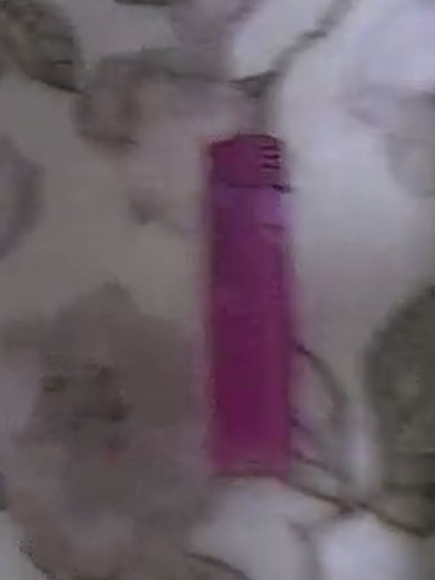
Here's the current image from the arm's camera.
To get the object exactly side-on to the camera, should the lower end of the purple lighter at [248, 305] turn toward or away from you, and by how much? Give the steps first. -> Ends: lower [258, 476]; upper [241, 132]
Axis, upper to lower (right, down, forward): (0.03, 0.96, -0.29)
Result: turn it 16 deg away from me
